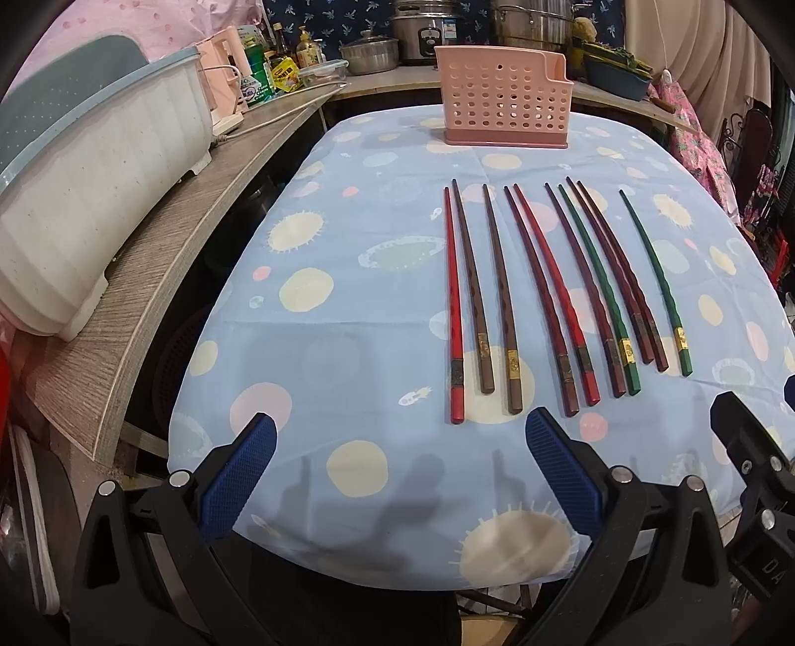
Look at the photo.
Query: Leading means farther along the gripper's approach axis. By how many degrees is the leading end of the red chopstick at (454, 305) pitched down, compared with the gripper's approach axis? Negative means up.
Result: -40
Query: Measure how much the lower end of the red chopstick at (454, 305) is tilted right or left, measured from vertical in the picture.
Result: Right by 3°.
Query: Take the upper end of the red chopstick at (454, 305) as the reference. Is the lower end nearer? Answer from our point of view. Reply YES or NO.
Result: YES
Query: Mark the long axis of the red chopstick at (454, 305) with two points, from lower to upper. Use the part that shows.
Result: (457, 424) and (446, 187)
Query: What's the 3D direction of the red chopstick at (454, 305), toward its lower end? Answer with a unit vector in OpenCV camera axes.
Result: (-0.07, 0.83, -0.56)
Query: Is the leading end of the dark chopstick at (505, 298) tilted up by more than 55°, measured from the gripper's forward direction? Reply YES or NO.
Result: NO
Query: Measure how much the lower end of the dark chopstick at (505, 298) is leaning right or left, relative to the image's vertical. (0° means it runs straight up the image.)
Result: Right by 8°.
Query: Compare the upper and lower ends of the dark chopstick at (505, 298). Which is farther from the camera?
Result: The upper end.
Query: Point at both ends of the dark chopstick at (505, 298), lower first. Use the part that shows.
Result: (515, 414) and (483, 184)
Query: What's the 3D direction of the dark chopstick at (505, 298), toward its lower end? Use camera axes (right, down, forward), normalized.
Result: (-0.11, 0.82, -0.57)
